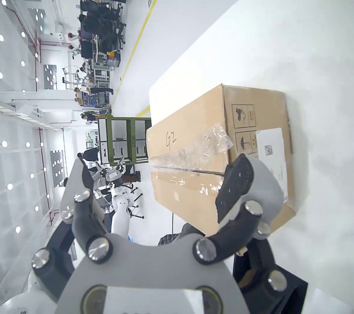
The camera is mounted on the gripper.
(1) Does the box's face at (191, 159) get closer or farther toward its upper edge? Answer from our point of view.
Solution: closer
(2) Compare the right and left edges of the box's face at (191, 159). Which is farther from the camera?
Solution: the left edge
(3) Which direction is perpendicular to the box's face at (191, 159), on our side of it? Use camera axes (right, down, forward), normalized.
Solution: x=-0.84, y=0.14, z=-0.52
